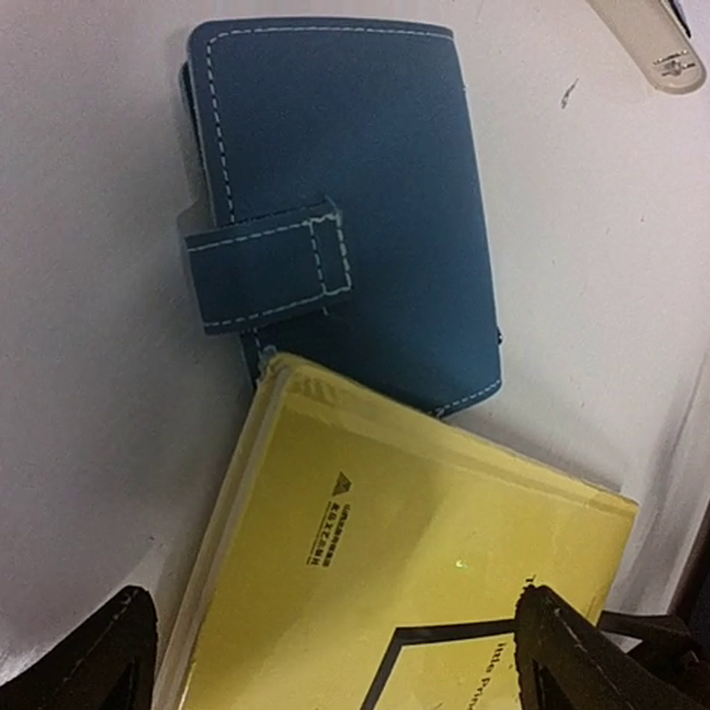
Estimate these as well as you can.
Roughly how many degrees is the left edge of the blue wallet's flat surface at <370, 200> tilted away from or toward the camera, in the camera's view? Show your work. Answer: Normal (right, down, forward): (0.54, 0.11, -0.83)
Result: toward the camera by 35°
